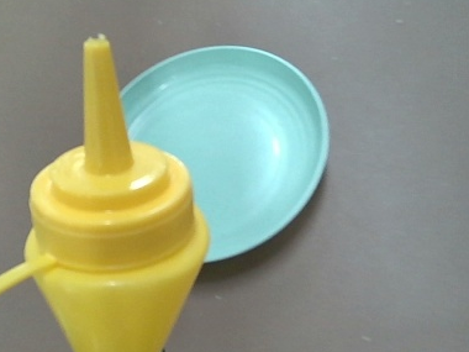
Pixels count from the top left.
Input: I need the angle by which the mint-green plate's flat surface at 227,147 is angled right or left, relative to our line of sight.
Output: 15° left
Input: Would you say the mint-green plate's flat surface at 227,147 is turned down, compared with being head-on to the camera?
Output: no
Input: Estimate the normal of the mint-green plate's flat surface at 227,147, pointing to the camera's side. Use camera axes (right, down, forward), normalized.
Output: [-0.22, -0.44, -0.87]
